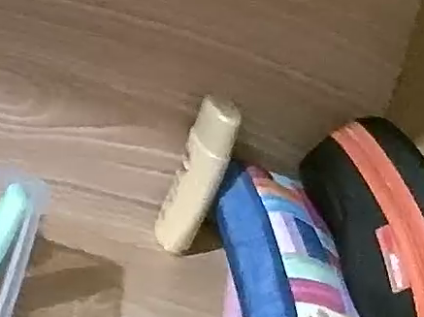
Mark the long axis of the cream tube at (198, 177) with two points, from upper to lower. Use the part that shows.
(226, 100) and (166, 253)

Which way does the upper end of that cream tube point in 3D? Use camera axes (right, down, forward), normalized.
[0.36, -0.85, -0.39]

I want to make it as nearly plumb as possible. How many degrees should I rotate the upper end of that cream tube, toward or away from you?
0 deg.

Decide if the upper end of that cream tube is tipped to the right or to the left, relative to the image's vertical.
Right.

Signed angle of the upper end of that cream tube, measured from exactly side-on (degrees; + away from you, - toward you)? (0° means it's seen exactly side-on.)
-26

